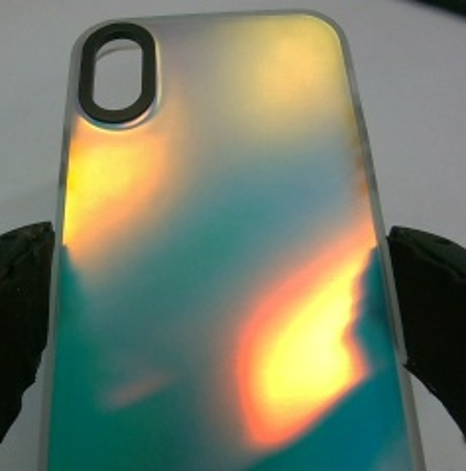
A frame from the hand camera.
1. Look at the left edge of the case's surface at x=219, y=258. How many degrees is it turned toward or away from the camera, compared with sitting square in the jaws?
0 deg
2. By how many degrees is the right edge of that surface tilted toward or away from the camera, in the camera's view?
5 deg away
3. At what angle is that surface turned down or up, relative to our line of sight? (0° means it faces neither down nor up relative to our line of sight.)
13 deg up
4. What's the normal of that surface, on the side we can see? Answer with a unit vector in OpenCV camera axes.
[0.12, -0.28, -0.95]
